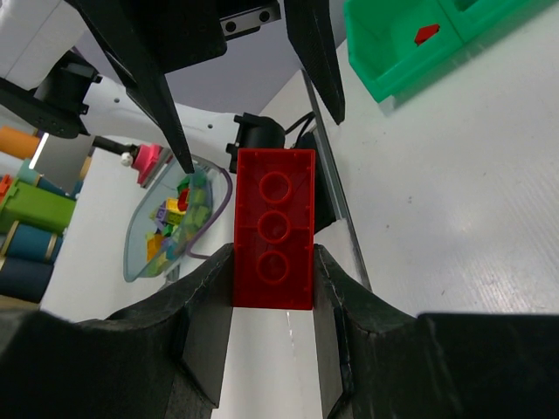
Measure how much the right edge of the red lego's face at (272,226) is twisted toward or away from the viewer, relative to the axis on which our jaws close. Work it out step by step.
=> Normal (right, down, forward): x=-0.04, y=-0.14, z=-0.99
Line between the fingertips: x=1.00, y=0.00, z=-0.03
Result: 0 degrees.
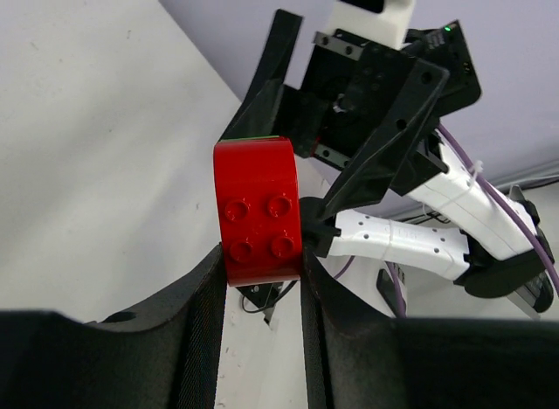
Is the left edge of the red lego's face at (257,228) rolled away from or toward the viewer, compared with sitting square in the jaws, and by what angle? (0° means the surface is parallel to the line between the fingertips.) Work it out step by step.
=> Normal (right, down, forward): x=0.09, y=0.16, z=-0.98
Line between the fingertips: x=1.00, y=0.01, z=0.00
Result: 5 degrees toward the viewer.
